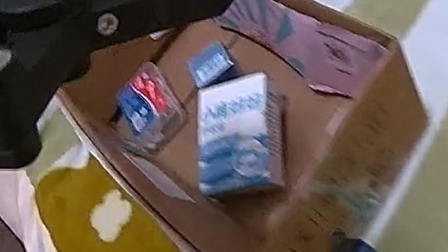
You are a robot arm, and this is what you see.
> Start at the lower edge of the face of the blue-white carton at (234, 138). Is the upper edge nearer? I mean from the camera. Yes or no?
no
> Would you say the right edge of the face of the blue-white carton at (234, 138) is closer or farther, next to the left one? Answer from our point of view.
closer
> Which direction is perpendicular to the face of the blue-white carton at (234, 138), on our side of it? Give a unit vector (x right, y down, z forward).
x=-0.56, y=-0.29, z=-0.77
